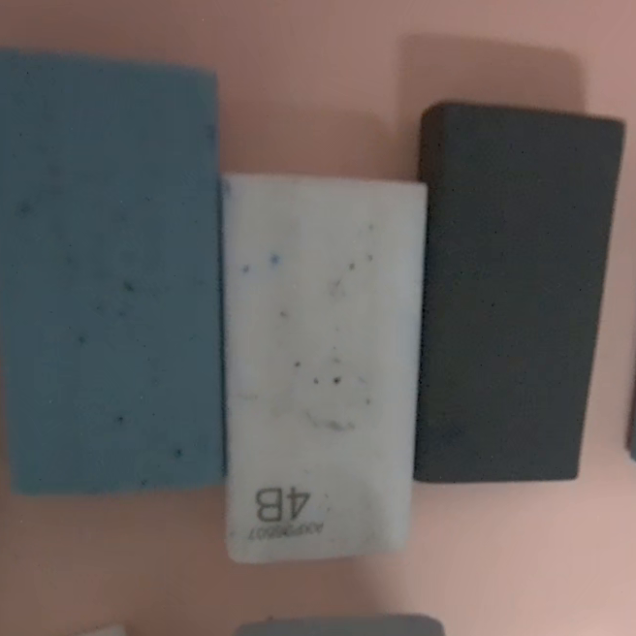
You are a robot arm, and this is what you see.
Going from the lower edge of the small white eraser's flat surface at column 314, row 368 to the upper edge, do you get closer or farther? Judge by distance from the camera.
Closer
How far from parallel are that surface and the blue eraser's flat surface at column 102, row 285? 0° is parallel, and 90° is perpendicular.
0 degrees
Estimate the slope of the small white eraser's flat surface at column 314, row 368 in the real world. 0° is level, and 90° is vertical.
1 degree
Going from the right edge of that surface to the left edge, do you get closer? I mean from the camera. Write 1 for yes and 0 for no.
1
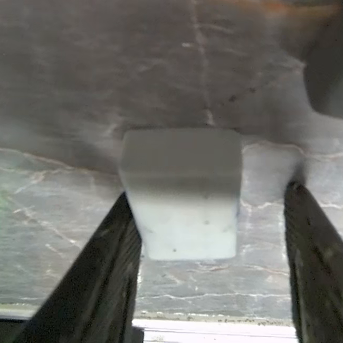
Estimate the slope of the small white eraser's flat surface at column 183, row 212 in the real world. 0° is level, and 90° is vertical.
5 degrees
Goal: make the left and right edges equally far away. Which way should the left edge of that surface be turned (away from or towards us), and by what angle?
Turn it towards us by 2 degrees
